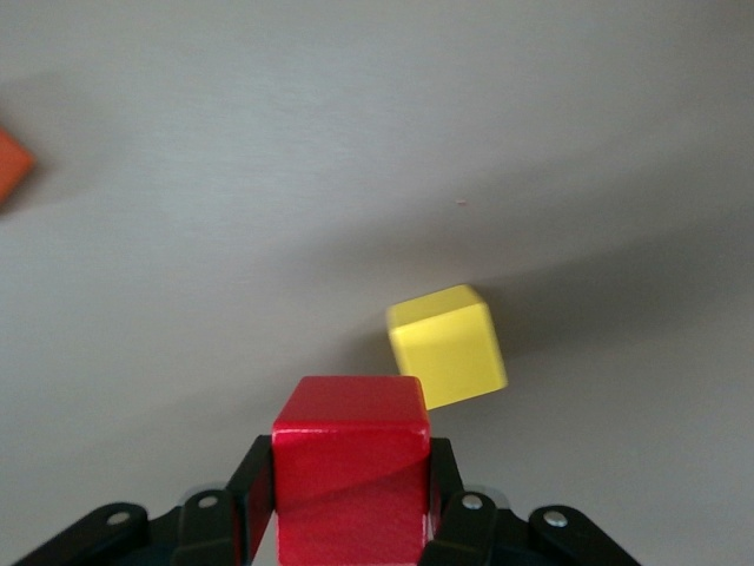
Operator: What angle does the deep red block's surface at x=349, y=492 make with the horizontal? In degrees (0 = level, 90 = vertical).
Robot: 6 degrees
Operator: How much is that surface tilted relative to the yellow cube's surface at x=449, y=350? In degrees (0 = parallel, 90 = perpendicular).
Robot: 6 degrees
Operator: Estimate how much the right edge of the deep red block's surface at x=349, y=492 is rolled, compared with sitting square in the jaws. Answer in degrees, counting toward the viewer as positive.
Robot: 2
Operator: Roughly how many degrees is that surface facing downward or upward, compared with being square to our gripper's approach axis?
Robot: down by 4 degrees
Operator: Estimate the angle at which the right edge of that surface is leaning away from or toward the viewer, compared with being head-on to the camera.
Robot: toward by 6 degrees
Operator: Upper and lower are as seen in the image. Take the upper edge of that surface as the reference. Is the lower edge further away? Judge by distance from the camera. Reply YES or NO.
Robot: YES
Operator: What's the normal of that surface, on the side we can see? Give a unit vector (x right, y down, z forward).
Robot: (-0.04, 0.14, -0.99)
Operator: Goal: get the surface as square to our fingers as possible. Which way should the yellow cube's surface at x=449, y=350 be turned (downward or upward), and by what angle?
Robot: turn it up by 9 degrees
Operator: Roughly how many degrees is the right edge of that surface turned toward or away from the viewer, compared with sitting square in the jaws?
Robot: 0 degrees
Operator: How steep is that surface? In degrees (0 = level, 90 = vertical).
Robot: 0 degrees
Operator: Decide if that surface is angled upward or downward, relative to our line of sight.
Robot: down
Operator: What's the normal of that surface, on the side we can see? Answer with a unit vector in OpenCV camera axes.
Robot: (0.00, 0.23, -0.97)
